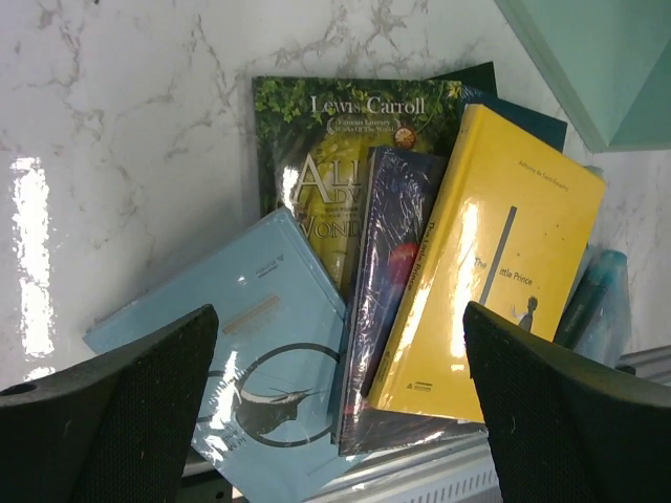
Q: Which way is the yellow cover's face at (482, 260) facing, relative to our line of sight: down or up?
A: Down
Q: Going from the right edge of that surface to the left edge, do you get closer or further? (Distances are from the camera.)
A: Closer
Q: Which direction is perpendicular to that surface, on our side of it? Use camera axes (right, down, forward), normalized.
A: x=0.39, y=0.16, z=-0.91
